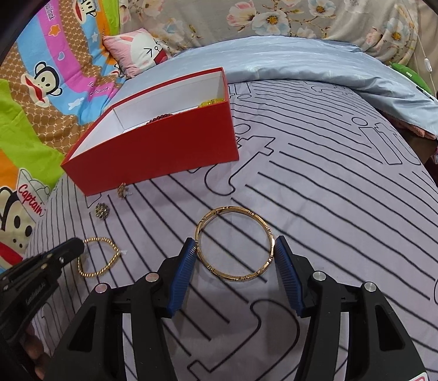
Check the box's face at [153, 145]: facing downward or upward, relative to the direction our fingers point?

down

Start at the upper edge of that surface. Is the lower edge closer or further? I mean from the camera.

further

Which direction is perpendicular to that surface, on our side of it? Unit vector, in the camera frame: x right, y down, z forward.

[0.05, 0.77, -0.63]

